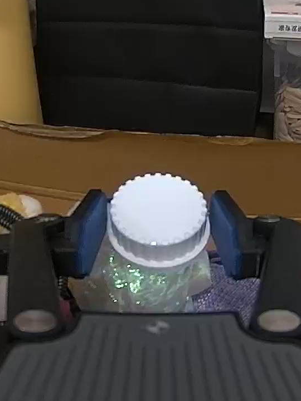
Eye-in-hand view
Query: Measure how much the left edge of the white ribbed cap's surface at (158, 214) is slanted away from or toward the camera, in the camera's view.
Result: 0°
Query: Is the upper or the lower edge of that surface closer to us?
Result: lower
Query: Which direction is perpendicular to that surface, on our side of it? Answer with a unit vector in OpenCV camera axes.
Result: [-0.01, -0.66, -0.75]
